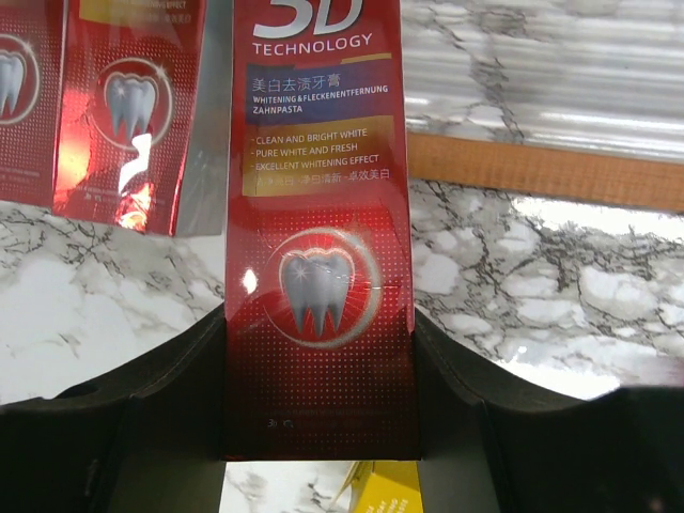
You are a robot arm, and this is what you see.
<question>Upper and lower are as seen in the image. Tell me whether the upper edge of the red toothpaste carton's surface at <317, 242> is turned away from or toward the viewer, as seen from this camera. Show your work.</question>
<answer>Normal (right, down, forward): x=-0.08, y=-0.17, z=-0.98
Result: away</answer>
